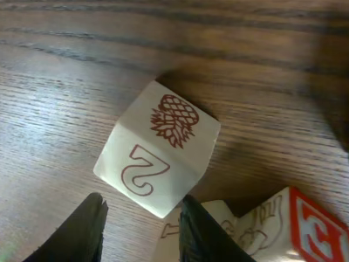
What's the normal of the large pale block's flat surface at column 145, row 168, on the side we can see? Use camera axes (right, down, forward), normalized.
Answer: x=-0.24, y=0.39, z=-0.89
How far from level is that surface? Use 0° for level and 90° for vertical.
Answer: 9 degrees
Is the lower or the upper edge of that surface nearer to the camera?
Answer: Upper
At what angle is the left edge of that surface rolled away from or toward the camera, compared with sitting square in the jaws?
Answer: 20 degrees away
